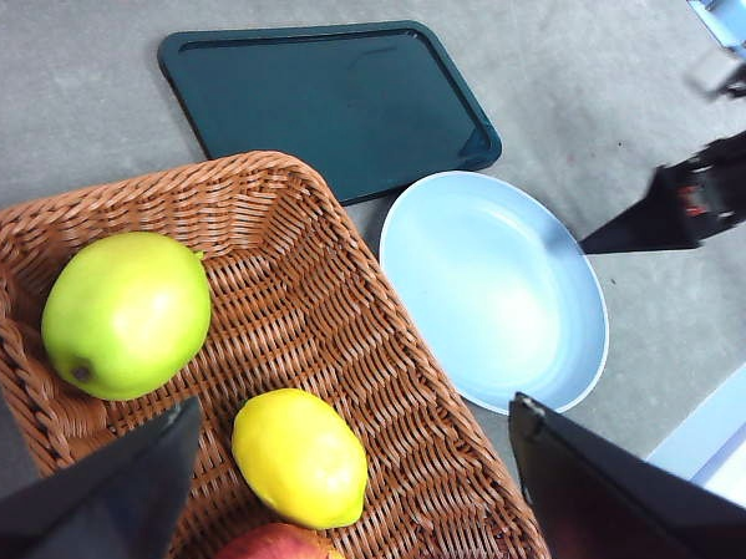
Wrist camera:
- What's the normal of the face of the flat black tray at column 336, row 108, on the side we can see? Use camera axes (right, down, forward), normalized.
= x=0.41, y=-0.43, z=-0.80
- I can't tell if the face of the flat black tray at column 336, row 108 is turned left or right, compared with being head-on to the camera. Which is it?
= Right.
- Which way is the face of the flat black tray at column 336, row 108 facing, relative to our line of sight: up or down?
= Up.
